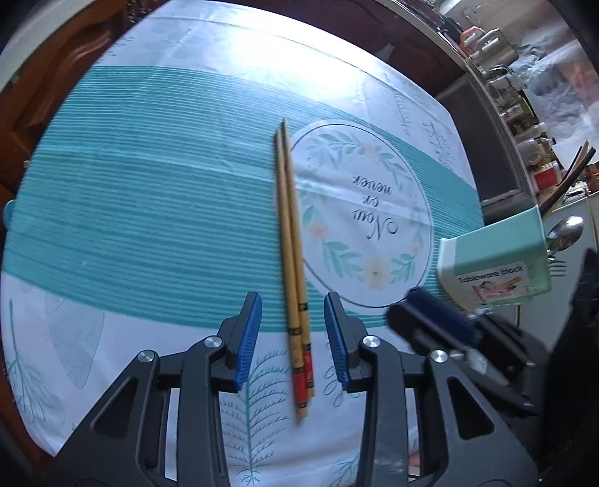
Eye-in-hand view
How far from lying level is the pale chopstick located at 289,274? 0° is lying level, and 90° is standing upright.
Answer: 2°
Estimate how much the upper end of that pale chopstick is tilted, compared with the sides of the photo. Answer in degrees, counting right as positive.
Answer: -5
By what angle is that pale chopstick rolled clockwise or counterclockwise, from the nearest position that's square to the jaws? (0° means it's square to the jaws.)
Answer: 6° counterclockwise
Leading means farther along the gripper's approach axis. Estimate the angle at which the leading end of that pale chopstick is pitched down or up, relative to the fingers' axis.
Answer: 60° up
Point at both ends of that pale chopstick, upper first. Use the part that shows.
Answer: 278,129 and 302,417
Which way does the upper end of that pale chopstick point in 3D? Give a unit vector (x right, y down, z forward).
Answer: (-0.09, -0.97, 0.21)
